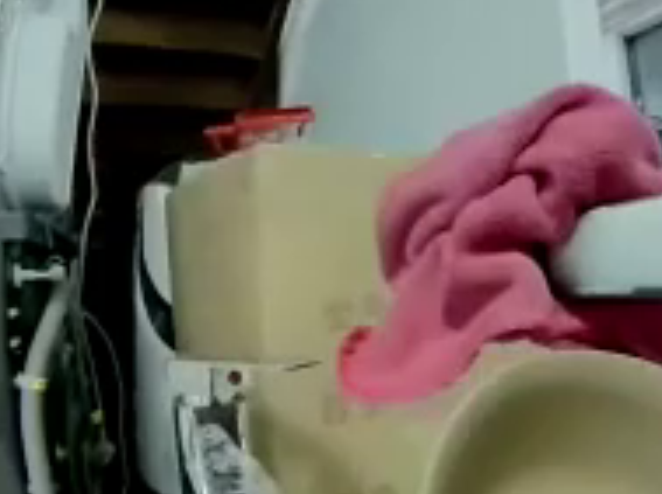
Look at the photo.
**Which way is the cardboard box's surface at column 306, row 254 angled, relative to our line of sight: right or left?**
right

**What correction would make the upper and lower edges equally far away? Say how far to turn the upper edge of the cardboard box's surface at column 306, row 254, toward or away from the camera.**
turn it 1 deg away from the camera

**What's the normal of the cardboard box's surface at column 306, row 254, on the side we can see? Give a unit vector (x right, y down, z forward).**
x=0.31, y=0.01, z=-0.95

